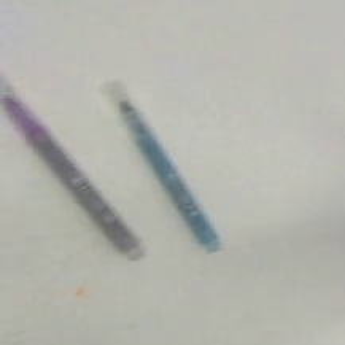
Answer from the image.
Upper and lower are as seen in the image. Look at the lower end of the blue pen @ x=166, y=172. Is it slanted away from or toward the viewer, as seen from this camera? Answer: Toward.
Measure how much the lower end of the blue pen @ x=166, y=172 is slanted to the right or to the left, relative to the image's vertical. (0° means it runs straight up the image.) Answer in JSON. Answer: {"direction": "right", "degrees": 32}
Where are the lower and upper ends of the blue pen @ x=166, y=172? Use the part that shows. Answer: x=215, y=250 and x=110, y=83
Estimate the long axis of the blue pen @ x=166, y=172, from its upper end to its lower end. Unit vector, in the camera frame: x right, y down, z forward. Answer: [0.43, 0.80, -0.43]
